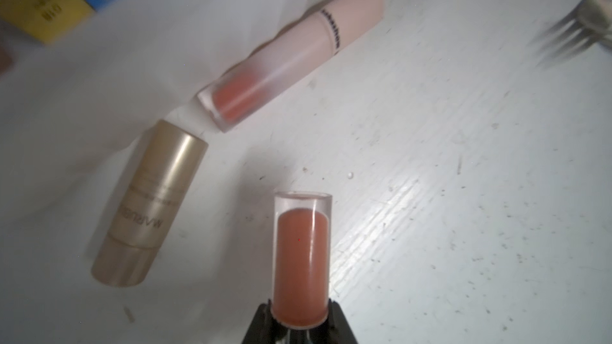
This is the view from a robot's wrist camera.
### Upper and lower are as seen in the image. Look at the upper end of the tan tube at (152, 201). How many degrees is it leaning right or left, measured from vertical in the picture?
26° right

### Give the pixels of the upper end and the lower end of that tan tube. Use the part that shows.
(186, 131) and (111, 285)

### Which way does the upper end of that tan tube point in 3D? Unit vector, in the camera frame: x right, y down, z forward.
x=0.43, y=-0.89, z=0.14

